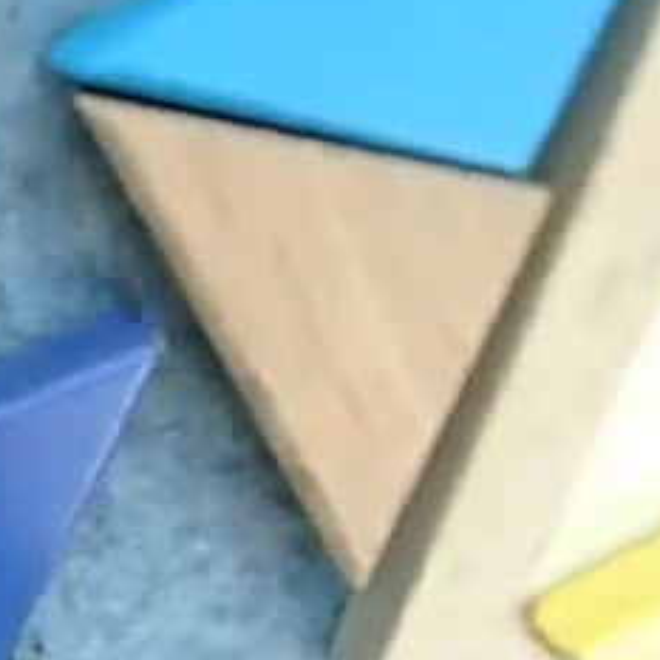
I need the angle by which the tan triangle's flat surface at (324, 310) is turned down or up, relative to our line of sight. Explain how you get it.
Normal (right, down, forward): [0.34, 0.34, -0.88]
Result: Down by 20 degrees.
